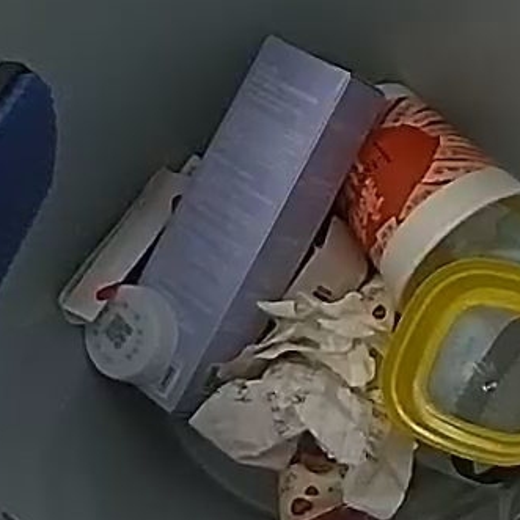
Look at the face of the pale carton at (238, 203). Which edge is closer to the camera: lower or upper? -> Lower
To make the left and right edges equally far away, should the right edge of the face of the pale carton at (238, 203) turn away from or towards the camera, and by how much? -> Turn it 29 deg away from the camera
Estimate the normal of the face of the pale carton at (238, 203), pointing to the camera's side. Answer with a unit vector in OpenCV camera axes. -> (-0.46, -0.07, -0.89)
